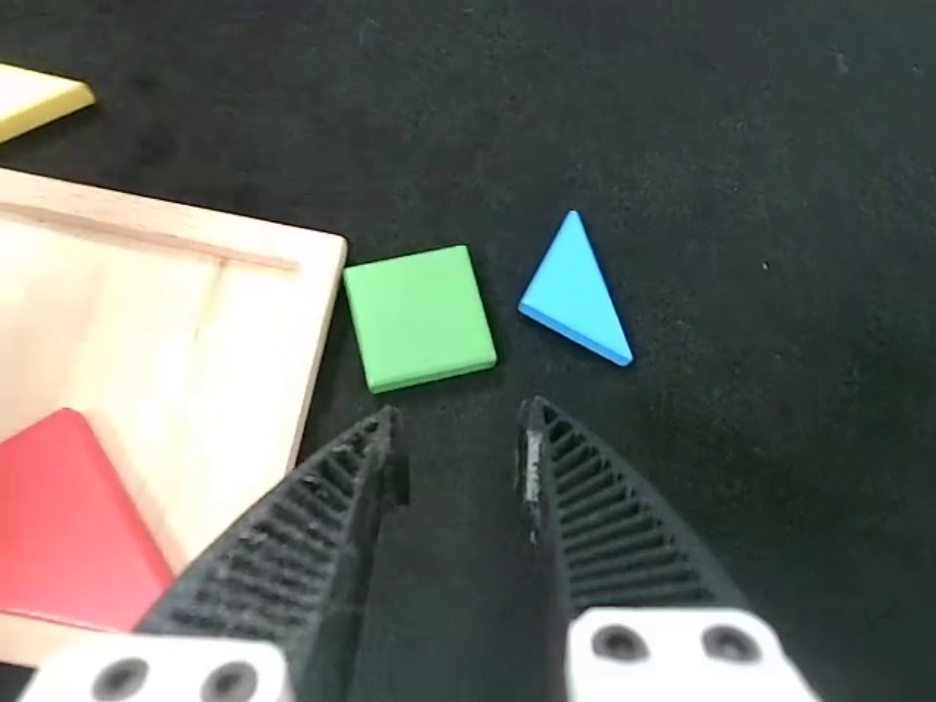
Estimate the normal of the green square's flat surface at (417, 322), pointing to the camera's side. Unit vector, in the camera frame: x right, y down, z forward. [0.06, -0.29, -0.96]
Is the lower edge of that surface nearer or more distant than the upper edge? Nearer
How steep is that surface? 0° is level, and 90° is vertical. 1°
